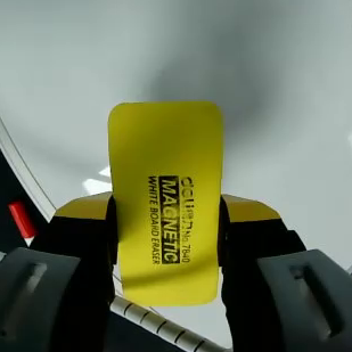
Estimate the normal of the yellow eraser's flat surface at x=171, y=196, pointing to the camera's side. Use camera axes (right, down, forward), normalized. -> x=0.04, y=0.23, z=-0.97
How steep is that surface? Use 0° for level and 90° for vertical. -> 5°.
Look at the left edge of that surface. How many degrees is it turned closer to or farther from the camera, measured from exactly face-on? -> 1° closer to the camera.
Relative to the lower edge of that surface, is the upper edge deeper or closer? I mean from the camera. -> Closer.
